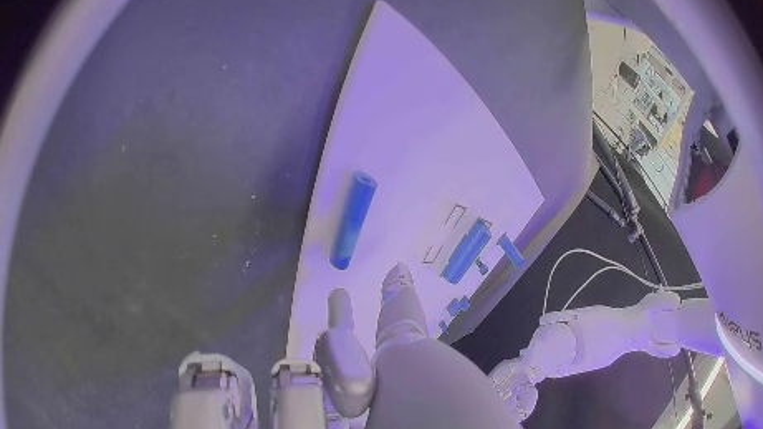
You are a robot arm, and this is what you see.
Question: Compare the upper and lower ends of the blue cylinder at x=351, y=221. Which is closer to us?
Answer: Upper

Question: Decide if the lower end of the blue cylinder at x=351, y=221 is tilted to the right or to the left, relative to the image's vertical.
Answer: Left

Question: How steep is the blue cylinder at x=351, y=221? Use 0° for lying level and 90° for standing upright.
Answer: 3°

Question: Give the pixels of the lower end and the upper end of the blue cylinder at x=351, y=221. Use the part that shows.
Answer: x=337, y=268 and x=367, y=174

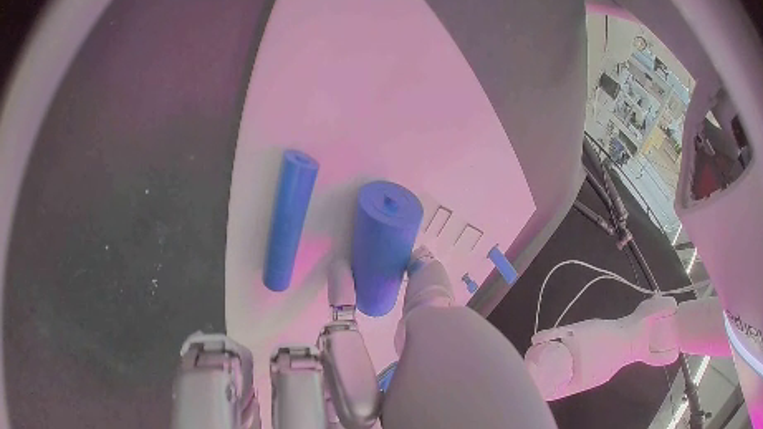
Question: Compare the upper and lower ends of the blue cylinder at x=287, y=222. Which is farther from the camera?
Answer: Lower

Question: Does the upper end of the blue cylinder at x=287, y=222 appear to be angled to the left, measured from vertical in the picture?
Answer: No

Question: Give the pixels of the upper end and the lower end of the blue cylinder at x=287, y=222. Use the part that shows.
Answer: x=304, y=153 and x=275, y=291

